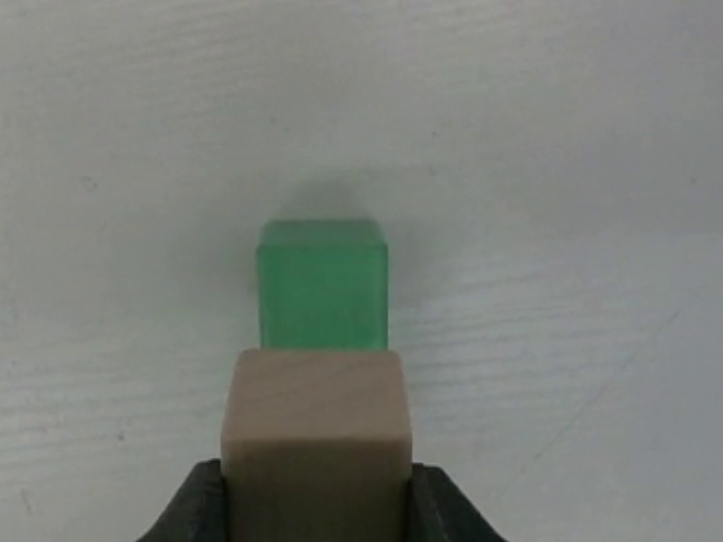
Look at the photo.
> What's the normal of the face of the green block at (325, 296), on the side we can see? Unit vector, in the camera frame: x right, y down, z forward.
[0.07, 0.24, -0.97]
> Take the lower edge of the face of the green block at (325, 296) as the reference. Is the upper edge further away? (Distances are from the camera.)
No.
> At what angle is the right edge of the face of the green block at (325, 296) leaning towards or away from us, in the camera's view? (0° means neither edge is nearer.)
2° away from us.
